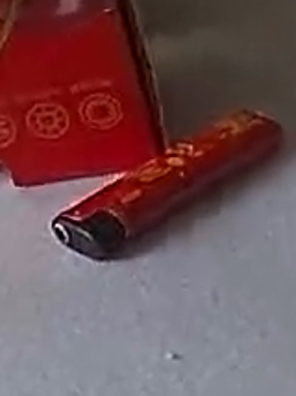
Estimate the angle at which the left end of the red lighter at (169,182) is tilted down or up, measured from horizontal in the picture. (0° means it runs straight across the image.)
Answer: Down by 32 deg
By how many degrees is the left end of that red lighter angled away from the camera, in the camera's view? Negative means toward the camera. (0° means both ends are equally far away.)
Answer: -33
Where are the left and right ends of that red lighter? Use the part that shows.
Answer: (66,248) and (273,119)
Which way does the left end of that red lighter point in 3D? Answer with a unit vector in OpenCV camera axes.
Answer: x=-0.70, y=0.48, z=-0.52
